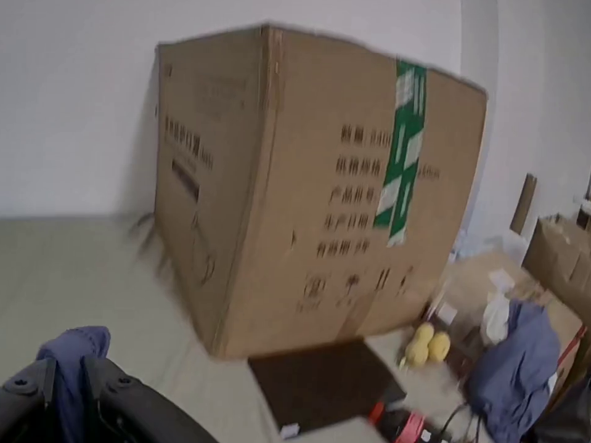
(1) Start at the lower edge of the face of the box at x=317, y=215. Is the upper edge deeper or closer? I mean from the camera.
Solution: closer
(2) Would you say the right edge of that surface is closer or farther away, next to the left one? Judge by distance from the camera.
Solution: farther away
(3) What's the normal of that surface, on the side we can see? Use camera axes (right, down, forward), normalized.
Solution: x=0.49, y=0.43, z=-0.76
